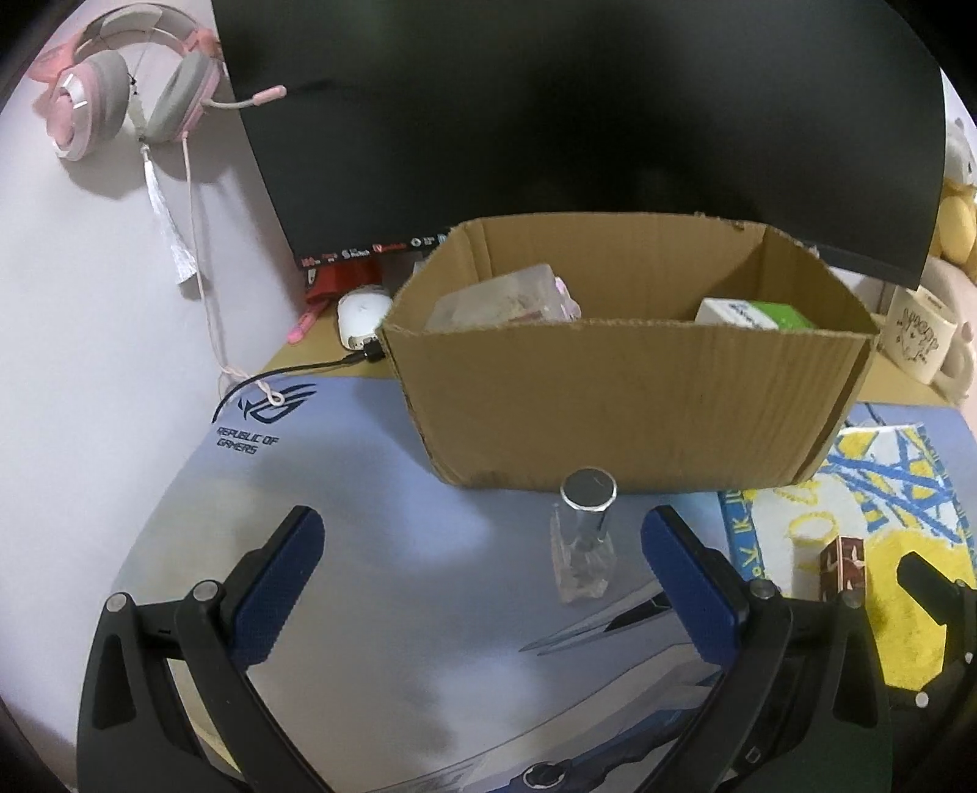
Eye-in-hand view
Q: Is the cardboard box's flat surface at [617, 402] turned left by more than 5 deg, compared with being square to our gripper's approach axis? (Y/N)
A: Y
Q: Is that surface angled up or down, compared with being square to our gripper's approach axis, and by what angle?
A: Down by 31 deg
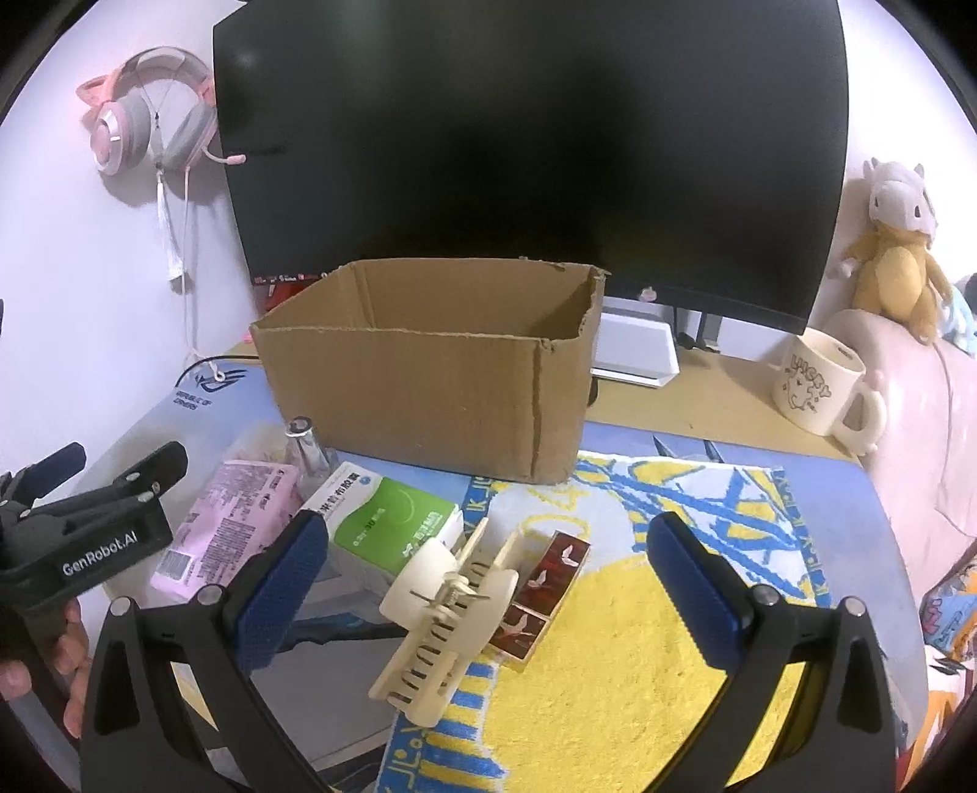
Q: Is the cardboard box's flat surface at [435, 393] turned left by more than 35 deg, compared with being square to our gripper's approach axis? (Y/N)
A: N
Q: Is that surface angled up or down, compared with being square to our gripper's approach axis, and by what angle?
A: Down by 24 deg
